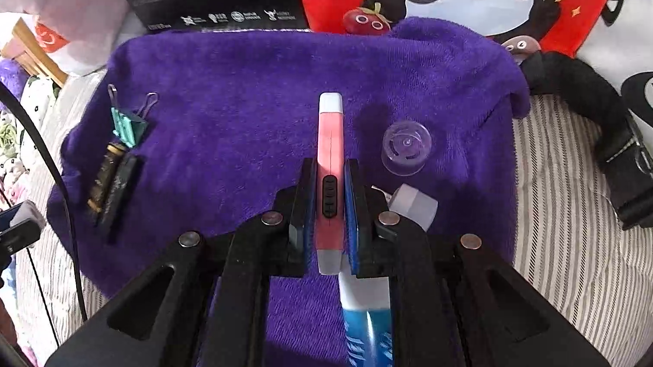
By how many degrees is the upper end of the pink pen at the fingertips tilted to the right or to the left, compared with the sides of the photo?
1° right
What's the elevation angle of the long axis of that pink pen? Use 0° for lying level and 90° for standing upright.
2°
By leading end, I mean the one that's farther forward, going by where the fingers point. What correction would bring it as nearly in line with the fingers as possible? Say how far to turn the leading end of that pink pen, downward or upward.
turn it 45° down
